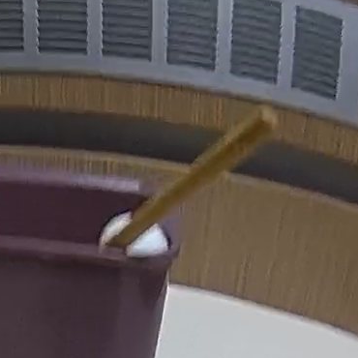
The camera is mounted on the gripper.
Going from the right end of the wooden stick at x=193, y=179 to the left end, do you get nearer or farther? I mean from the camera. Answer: Farther.
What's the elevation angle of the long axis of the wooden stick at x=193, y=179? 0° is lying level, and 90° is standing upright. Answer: 45°.
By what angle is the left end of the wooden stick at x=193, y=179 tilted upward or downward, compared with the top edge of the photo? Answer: Downward by 38°.
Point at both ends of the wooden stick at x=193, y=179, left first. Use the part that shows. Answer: x=109, y=247 and x=276, y=115
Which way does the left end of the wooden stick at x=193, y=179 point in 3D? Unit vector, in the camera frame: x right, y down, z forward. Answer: [-0.60, 0.52, 0.61]
